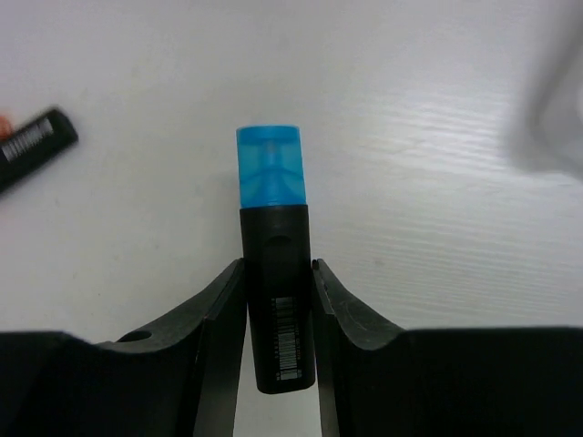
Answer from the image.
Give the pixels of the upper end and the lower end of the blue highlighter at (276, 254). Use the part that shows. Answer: (266, 125) and (287, 392)
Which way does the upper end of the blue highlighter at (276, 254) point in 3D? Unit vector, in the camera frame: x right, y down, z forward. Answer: (-0.08, -1.00, 0.03)
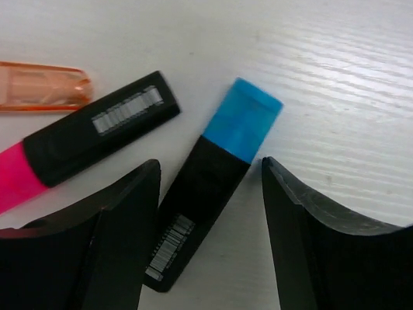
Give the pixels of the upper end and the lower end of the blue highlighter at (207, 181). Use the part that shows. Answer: (257, 87) and (150, 288)
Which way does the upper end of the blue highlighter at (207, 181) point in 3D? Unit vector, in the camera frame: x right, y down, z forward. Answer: (0.46, -0.87, -0.15)
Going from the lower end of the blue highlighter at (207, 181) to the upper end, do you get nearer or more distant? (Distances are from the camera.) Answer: Nearer.
